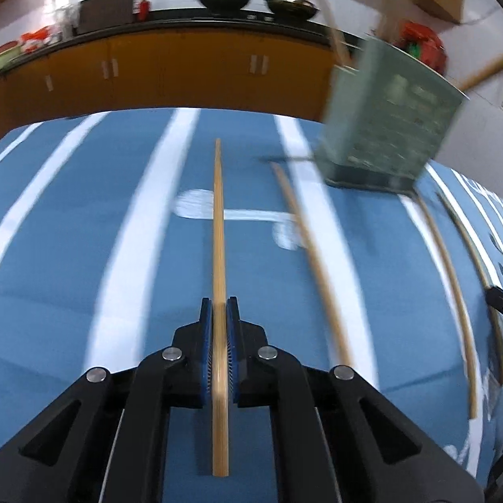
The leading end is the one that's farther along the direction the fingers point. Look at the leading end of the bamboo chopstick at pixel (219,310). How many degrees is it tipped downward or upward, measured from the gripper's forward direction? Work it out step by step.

Ends: upper (217,138); lower (221,477)
Axis, lower to upper (right, down, forward): (-0.09, -0.79, 0.61)
Fingers: (-0.14, -0.30, 0.95)
Result: 35° upward

